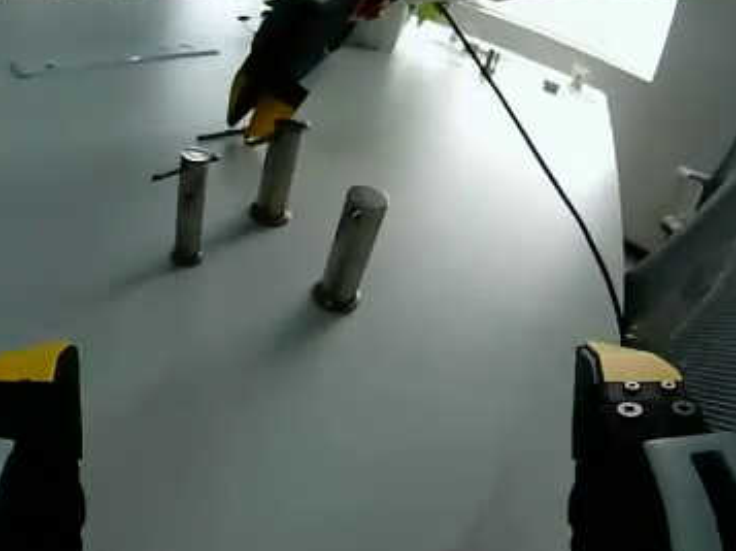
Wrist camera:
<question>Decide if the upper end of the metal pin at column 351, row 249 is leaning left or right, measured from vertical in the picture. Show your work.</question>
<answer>Ends: upper column 371, row 187; lower column 331, row 310
Result: Right</answer>
